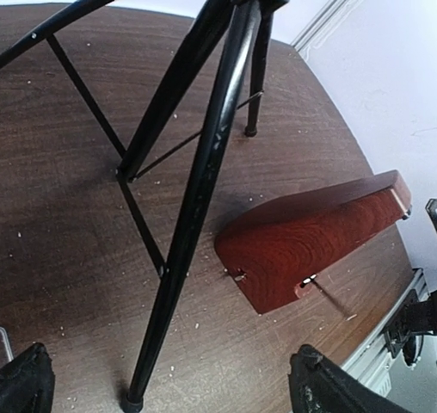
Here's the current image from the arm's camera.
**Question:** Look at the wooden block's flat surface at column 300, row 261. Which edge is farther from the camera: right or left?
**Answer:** left

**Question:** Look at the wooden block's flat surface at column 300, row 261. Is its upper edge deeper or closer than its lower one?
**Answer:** closer

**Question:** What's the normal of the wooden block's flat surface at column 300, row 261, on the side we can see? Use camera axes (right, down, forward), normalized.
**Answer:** x=-0.56, y=0.37, z=-0.74

